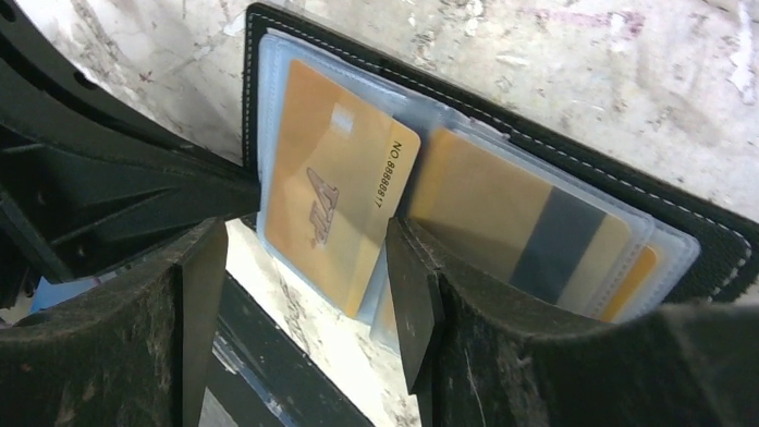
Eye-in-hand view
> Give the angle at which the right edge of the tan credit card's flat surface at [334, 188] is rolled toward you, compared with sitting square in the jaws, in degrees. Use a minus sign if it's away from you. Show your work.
Normal (right, down, forward): [-0.58, 0.38, -0.72]
Line between the fingertips: [0.99, -0.01, 0.11]
Result: 41
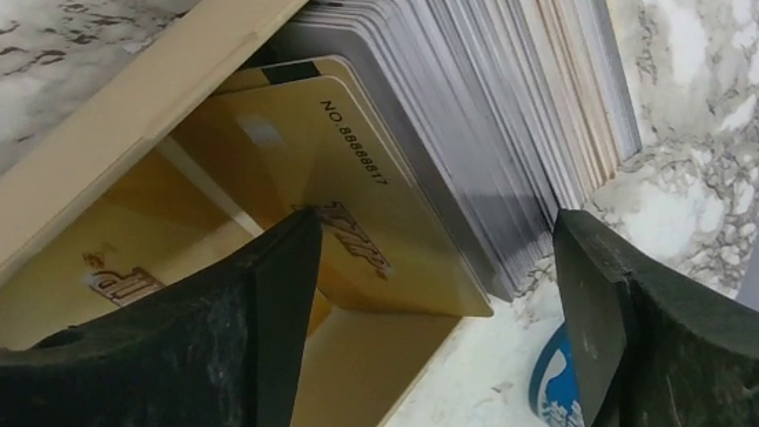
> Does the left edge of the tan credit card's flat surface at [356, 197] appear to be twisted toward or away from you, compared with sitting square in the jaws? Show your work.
Normal (right, down, forward): [-0.44, 0.76, -0.47]
Line between the fingertips: [0.99, 0.00, -0.13]
Result: away
